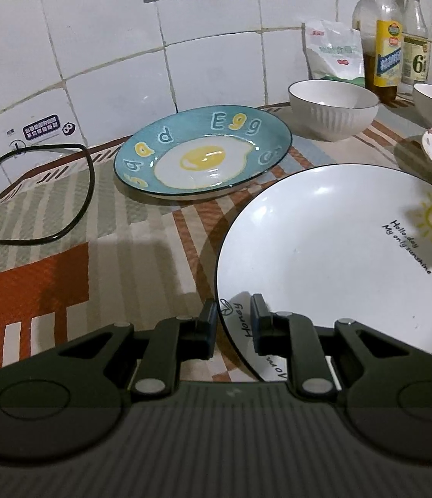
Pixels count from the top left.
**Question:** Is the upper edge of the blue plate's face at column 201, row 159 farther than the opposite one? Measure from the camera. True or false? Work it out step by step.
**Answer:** Normal (right, down, forward): (-0.14, -0.64, -0.75)
Result: True.

